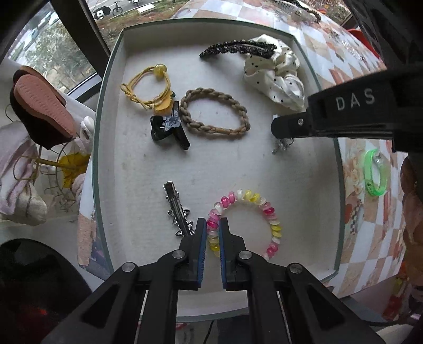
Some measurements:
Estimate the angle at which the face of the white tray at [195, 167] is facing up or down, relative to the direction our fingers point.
18 degrees up
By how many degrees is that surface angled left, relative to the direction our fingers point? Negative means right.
-6
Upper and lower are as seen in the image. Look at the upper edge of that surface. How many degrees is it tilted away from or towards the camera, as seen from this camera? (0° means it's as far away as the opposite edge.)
7 degrees away from the camera
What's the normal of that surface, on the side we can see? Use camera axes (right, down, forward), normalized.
x=0.11, y=-0.10, z=-0.99
